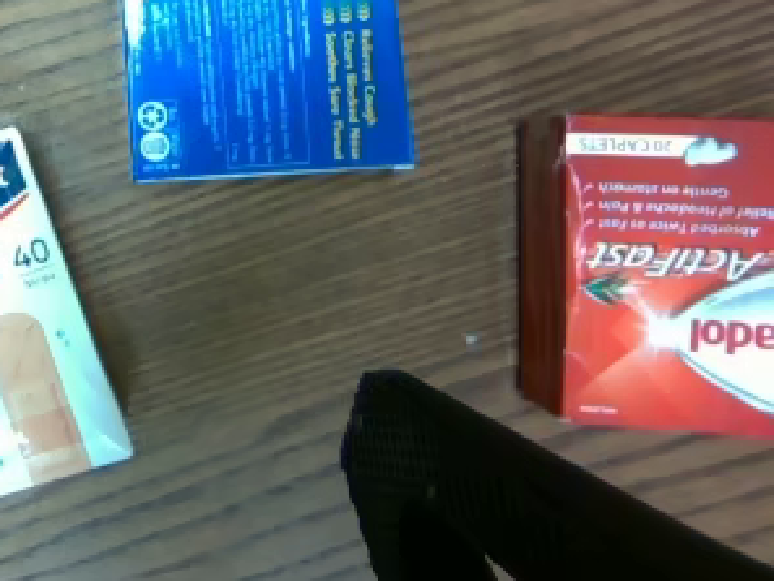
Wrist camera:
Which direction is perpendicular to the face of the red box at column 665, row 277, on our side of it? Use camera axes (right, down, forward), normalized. x=0.25, y=0.18, z=-0.95
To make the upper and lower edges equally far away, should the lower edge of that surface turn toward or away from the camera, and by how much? turn it toward the camera by 10 degrees
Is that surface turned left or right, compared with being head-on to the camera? right
